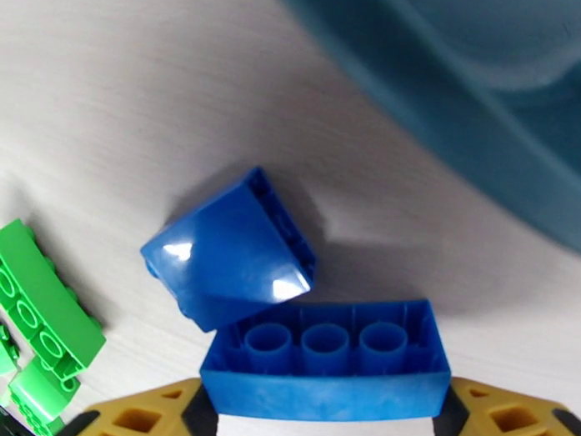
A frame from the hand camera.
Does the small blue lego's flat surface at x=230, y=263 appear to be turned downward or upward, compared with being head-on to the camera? Down.
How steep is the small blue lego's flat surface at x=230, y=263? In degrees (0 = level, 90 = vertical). 4 deg.
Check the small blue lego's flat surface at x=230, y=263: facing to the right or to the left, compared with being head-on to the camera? Left.
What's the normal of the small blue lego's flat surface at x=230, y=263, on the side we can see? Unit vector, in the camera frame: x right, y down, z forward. [-0.12, 0.33, -0.94]
